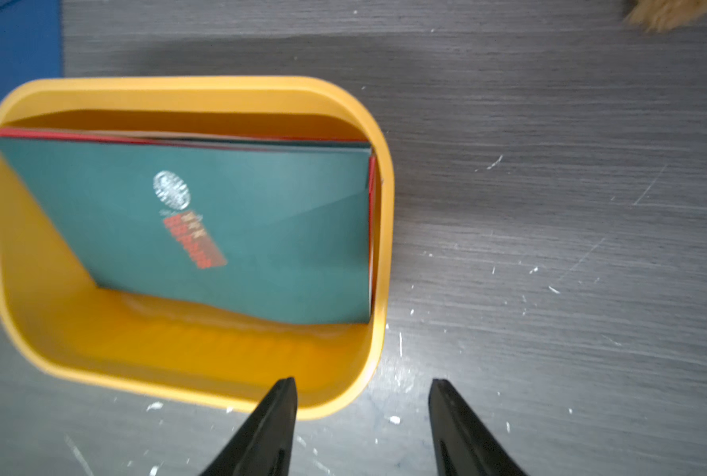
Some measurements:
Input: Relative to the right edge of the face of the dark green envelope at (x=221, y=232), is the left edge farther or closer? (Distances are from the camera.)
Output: Farther
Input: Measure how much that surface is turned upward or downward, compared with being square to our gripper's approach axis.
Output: 5° down
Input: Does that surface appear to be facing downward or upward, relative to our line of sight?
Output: Down
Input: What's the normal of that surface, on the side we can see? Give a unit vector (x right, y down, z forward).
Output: [-0.21, 0.51, -0.83]
